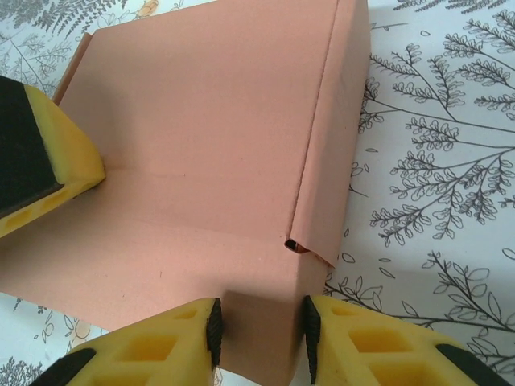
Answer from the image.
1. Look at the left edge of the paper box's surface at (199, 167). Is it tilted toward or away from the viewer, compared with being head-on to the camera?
away from the viewer
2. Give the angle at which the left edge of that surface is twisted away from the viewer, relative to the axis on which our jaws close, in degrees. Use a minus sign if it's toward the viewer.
23
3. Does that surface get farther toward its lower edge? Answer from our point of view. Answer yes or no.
no
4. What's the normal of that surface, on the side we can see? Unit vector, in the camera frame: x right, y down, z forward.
(-0.41, -0.28, -0.87)
